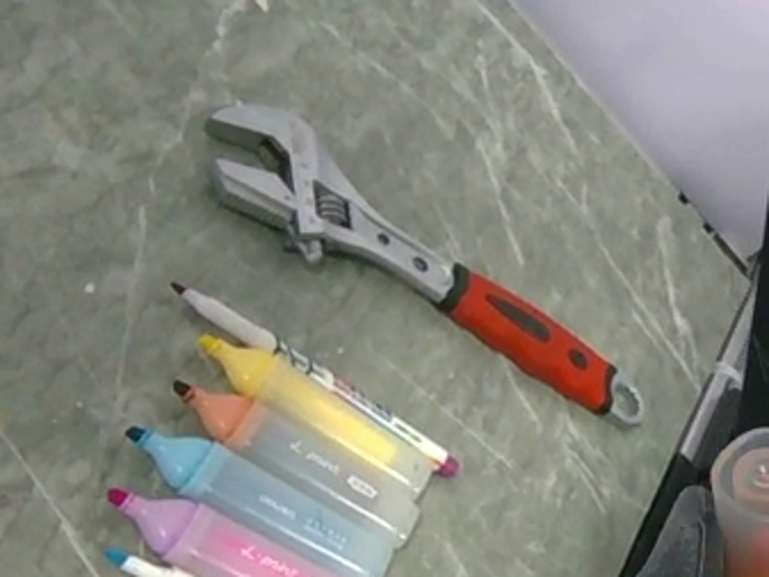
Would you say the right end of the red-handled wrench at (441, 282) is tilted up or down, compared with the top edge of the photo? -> Down.
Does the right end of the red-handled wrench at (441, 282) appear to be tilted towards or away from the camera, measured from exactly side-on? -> Away from the camera.
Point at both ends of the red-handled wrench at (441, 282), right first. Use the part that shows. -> (645, 413) and (201, 127)
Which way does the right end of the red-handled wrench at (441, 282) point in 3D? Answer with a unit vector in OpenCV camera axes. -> (0.81, 0.53, 0.25)
